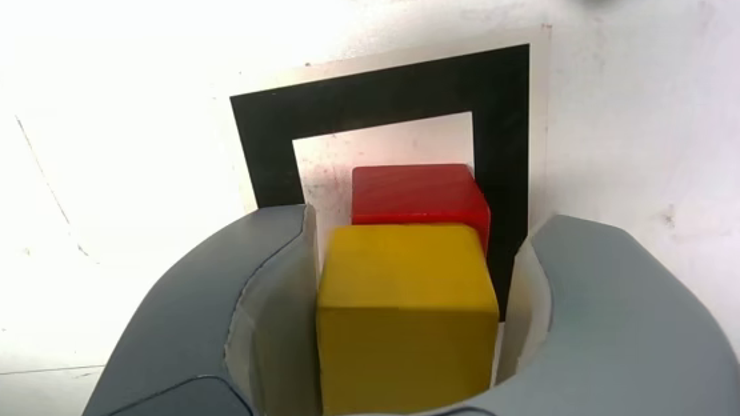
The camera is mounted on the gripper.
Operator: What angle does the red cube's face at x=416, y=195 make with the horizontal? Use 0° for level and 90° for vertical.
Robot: 90°.
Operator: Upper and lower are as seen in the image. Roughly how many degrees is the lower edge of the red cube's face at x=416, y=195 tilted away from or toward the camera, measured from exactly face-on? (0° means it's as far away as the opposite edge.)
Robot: 66° toward.
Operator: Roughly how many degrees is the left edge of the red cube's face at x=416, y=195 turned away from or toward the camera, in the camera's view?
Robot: 0°.
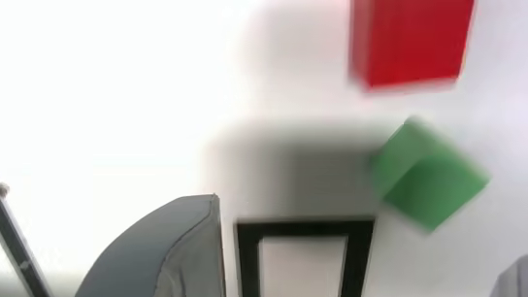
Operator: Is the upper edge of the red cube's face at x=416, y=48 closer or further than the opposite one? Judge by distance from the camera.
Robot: Closer.
